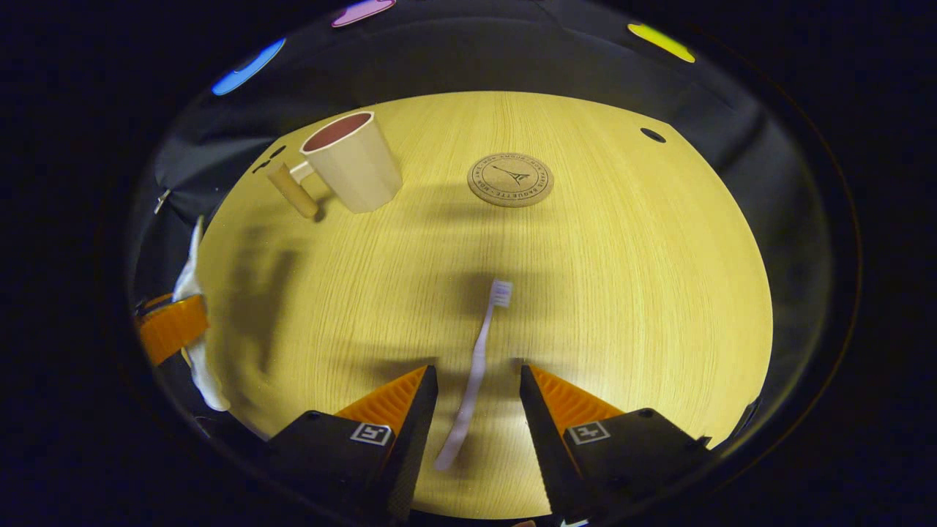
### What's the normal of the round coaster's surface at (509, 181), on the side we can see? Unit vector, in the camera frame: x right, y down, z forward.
x=-0.08, y=-0.39, z=-0.92

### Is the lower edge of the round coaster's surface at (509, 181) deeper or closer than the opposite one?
Closer.

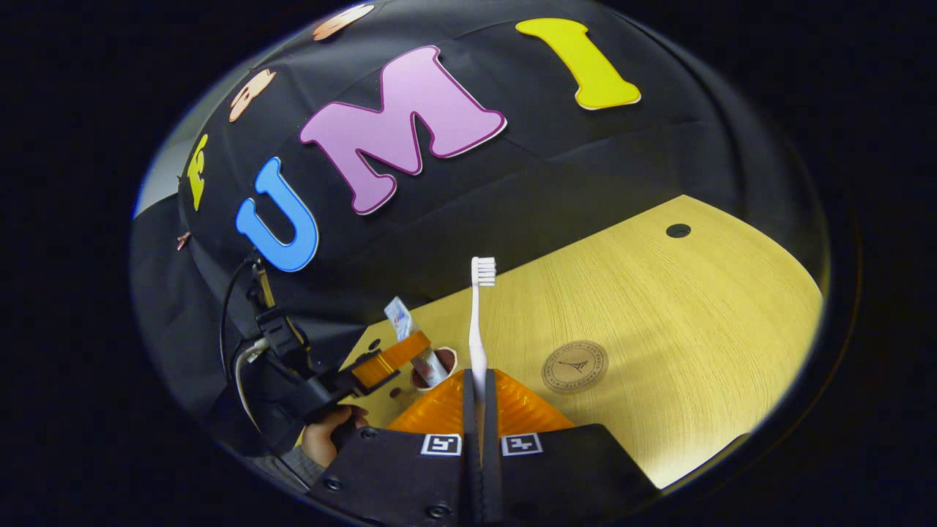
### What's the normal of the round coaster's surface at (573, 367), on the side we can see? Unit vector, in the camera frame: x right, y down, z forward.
x=-0.54, y=-0.76, z=-0.36

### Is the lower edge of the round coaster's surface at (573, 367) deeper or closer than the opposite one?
Closer.

